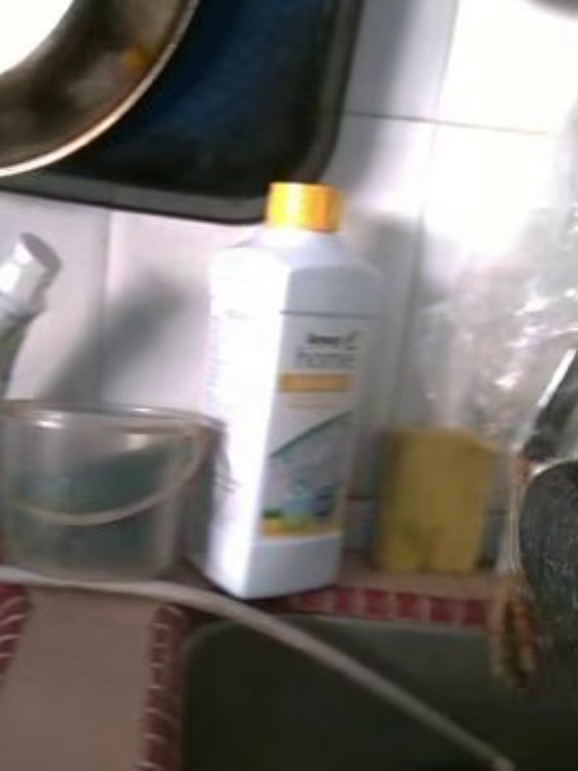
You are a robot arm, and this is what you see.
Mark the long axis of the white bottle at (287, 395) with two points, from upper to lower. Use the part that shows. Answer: (302, 186) and (272, 599)
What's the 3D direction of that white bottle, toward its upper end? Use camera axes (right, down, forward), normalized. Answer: x=0.07, y=-0.99, z=-0.14
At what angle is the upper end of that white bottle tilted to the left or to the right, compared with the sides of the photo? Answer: Right by 4 deg.
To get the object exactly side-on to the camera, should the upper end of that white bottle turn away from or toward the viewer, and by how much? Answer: Turn it away from the viewer by 9 deg.
